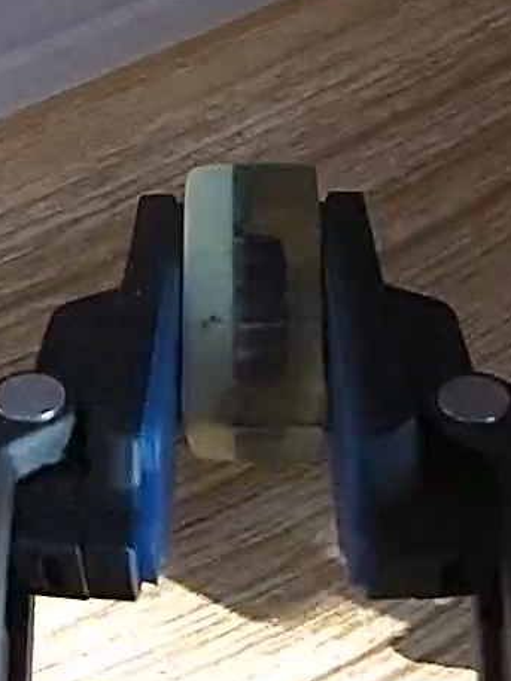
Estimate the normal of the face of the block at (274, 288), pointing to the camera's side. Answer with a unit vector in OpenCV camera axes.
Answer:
x=0.00, y=-0.30, z=-0.95
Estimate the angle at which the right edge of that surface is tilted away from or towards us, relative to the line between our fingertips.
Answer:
0 degrees
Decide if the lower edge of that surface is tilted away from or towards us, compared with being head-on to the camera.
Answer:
towards
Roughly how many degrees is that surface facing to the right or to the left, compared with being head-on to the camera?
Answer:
1 degree right
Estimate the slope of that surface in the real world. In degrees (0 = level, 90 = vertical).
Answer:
3 degrees
